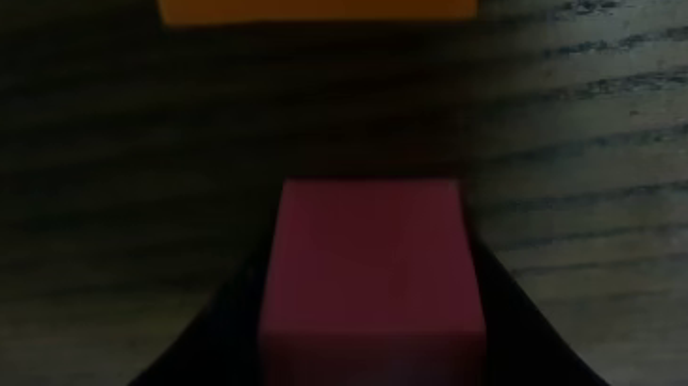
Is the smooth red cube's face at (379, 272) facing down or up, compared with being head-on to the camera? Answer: up
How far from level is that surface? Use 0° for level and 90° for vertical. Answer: 86 degrees
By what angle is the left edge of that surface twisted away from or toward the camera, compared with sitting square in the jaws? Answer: toward by 2 degrees
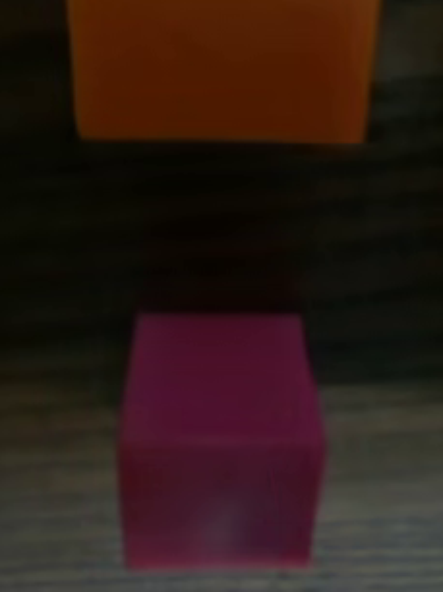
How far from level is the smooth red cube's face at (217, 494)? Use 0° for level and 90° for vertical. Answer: 3 degrees
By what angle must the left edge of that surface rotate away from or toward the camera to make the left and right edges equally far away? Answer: turn it away from the camera by 1 degree
